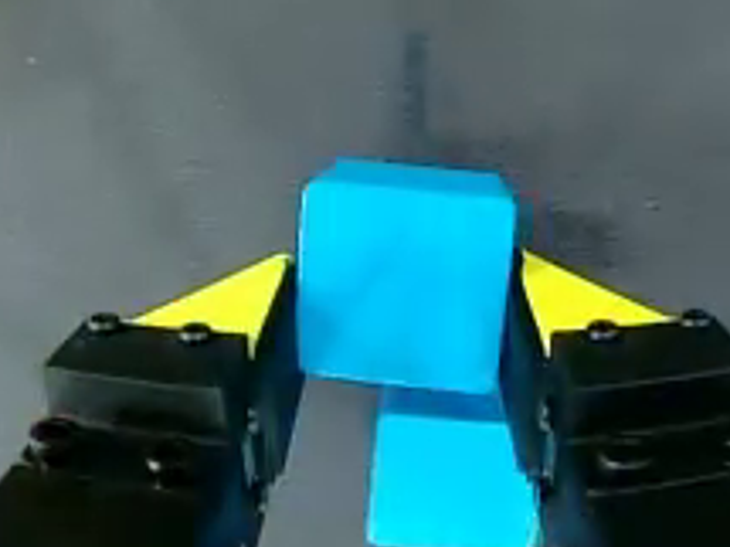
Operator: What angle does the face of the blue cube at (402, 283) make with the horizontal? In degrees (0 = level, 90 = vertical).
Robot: 3°
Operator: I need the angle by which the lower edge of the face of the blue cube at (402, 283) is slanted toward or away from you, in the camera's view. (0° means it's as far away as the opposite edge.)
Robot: 19° away
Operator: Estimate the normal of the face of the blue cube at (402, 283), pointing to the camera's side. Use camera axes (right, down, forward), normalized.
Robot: (-0.14, 0.31, -0.94)
